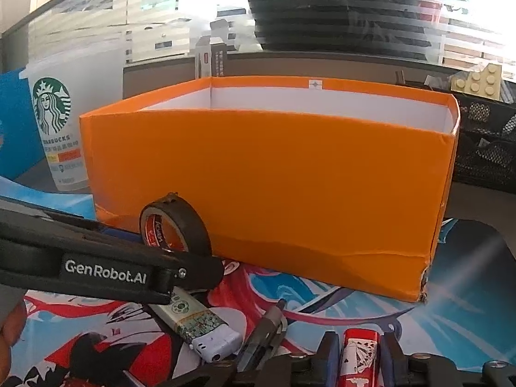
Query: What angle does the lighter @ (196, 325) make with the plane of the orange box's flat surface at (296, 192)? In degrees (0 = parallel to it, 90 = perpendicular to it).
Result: 19 degrees
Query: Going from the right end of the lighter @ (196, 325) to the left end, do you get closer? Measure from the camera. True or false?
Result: False
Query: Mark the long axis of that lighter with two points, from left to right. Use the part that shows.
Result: (161, 293) and (233, 356)
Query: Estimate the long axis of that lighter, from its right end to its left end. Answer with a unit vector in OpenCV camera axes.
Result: (-0.67, -0.28, 0.68)
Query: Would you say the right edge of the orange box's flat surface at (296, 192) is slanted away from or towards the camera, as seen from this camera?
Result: Towards
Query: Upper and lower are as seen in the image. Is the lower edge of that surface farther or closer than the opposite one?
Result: Farther
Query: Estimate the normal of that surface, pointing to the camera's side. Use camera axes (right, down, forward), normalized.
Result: (-0.47, 0.37, -0.80)
